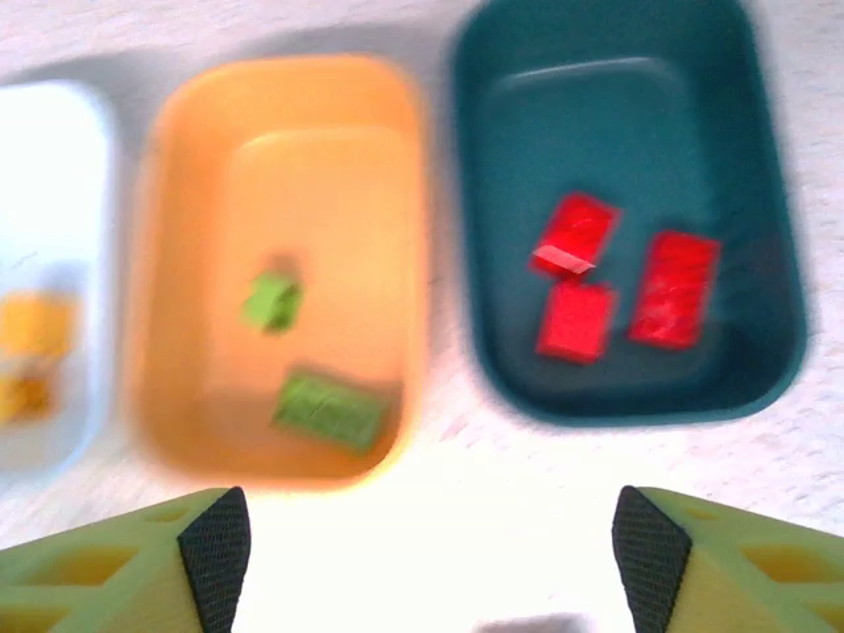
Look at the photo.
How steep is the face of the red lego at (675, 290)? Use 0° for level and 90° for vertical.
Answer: 3 deg
